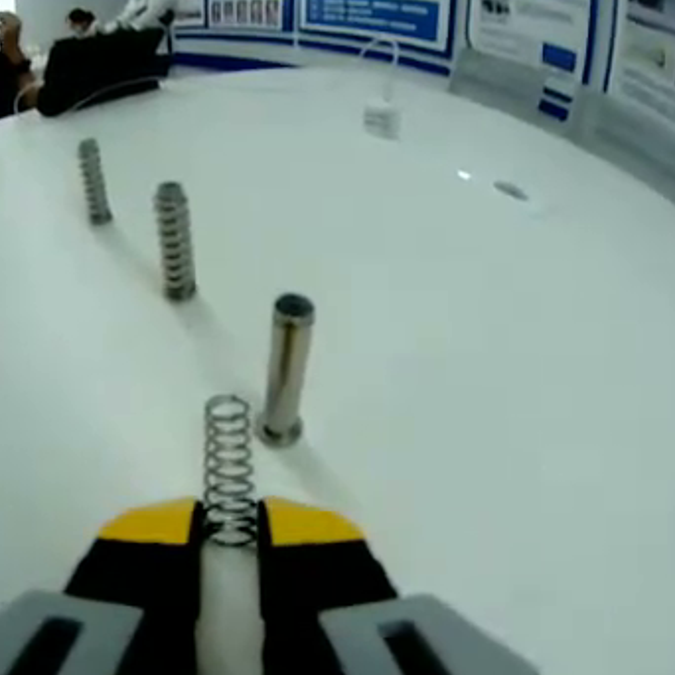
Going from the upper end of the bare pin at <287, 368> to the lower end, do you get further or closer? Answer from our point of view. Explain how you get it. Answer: Ends: lower <276, 444>; upper <297, 293>
Axis, upper to lower (right, down, forward): [-0.16, 0.72, 0.68]
Result: Further.
